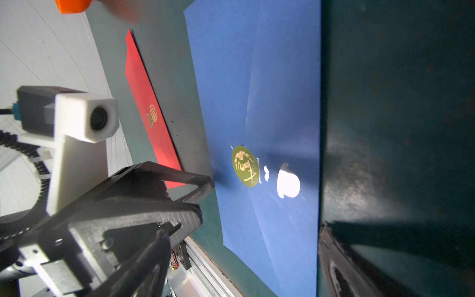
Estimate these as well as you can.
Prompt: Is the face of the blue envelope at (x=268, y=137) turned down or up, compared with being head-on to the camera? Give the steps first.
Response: Normal (right, down, forward): [-0.73, 0.28, -0.63]
Result: Down.

